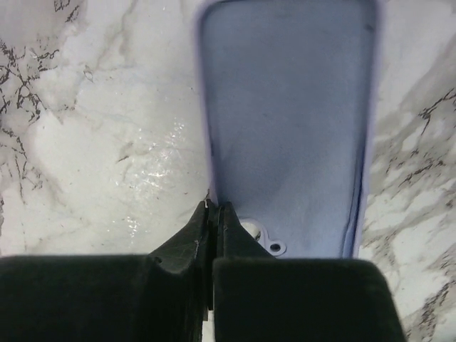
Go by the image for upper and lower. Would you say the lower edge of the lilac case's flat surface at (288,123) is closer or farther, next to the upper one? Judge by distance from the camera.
farther
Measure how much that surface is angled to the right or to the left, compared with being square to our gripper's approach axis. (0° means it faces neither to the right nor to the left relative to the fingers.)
left by 4°
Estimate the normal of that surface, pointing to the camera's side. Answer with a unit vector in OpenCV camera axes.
(-0.07, 0.37, -0.93)
